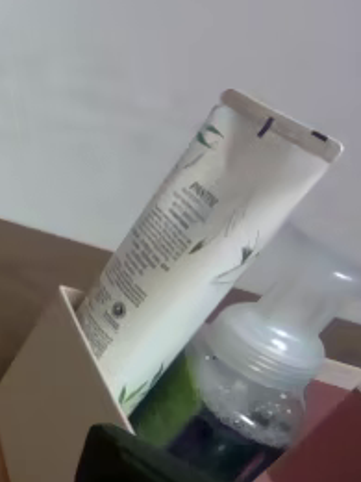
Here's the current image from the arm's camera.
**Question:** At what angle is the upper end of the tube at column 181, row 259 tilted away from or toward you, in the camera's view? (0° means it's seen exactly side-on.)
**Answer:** 7° toward

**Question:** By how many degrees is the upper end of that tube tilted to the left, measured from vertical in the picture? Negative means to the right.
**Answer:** -34

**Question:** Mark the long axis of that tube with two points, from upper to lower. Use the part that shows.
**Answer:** column 283, row 106 and column 92, row 392

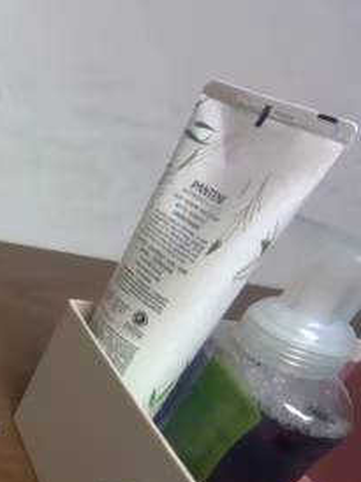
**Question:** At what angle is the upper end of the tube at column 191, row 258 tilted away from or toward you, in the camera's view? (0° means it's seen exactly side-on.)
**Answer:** 9° toward

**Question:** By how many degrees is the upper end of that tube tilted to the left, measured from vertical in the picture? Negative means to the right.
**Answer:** -32

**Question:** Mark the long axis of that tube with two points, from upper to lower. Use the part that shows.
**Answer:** column 290, row 97 and column 109, row 392

